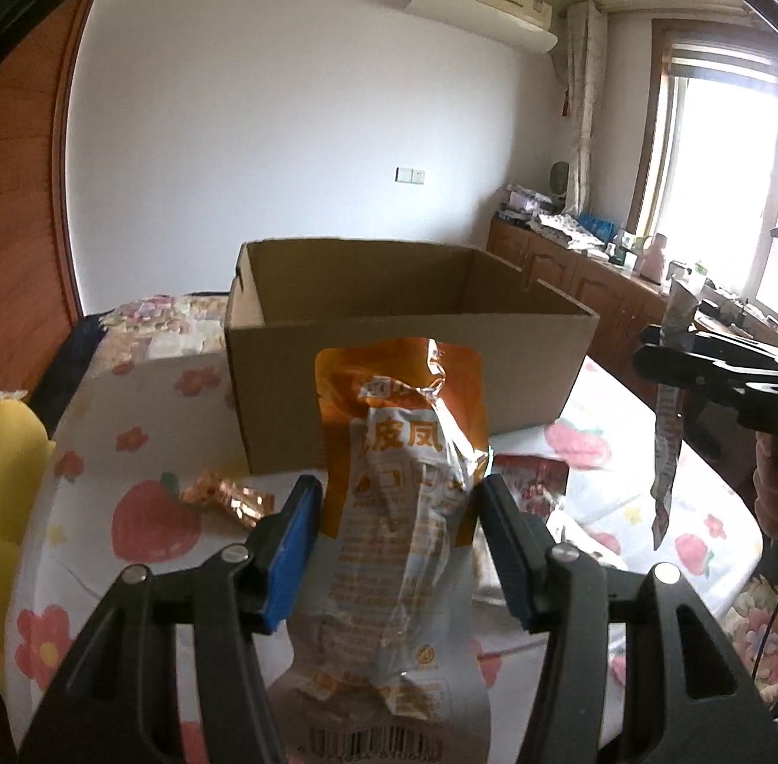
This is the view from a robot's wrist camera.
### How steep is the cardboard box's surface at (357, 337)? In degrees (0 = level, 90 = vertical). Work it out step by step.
Normal (right, down, forward): x=0.33, y=0.58, z=-0.75
Up: x=0.10, y=-0.83, z=-0.55
Result: 88 deg

